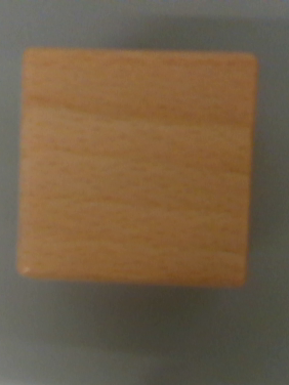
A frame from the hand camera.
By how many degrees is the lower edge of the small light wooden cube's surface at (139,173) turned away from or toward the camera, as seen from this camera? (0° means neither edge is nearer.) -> Toward by 5 degrees
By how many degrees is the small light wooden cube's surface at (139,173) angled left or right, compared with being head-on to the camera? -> Left by 2 degrees
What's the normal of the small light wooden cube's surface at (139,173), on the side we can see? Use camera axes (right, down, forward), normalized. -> x=-0.02, y=-0.06, z=-1.00
